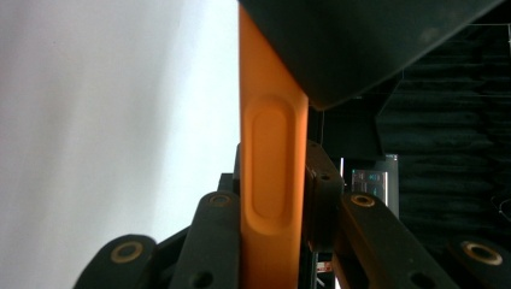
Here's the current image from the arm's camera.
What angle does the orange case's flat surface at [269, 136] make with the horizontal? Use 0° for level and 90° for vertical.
79°
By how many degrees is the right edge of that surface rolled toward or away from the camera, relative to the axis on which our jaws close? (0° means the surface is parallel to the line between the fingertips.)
Toward by 5°
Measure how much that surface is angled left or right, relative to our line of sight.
Left by 1°
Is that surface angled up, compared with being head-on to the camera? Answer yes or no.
No
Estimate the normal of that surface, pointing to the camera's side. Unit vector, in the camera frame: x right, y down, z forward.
(-0.07, 0.29, -0.95)
